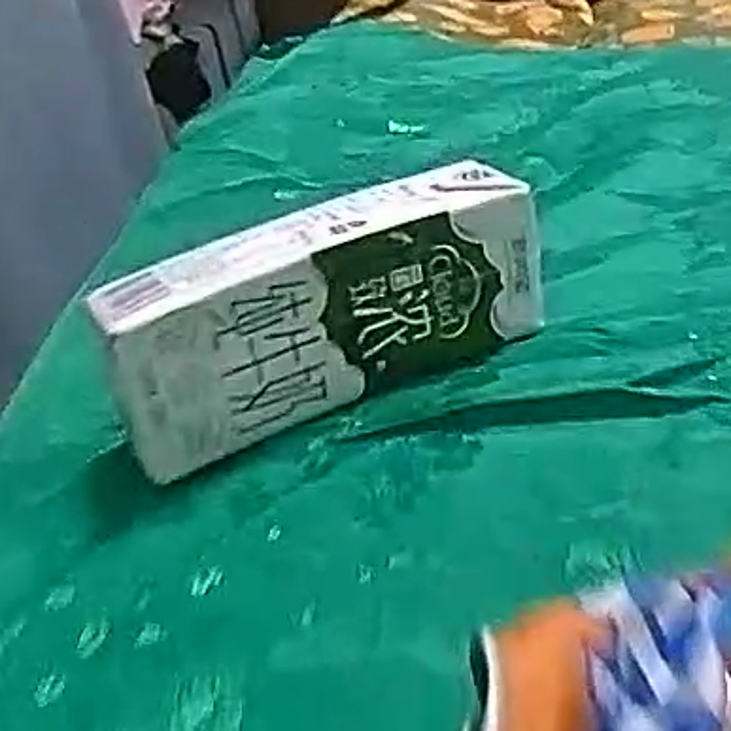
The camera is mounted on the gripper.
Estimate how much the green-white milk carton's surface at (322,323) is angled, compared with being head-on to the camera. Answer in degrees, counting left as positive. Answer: -20
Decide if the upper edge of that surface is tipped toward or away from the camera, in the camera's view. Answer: Toward
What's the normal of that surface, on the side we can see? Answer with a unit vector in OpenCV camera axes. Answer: [0.37, 0.29, -0.88]
